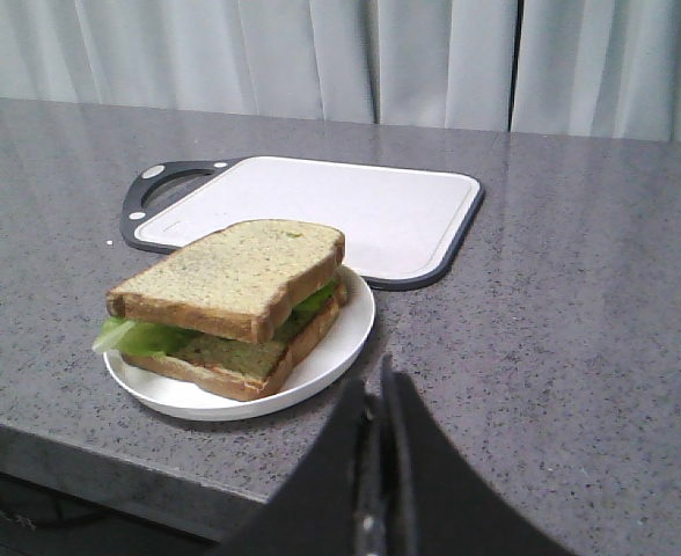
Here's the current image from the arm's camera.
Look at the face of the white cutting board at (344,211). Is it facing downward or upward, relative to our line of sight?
Upward
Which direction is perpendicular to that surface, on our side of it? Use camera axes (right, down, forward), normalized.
(-0.07, -0.85, -0.52)
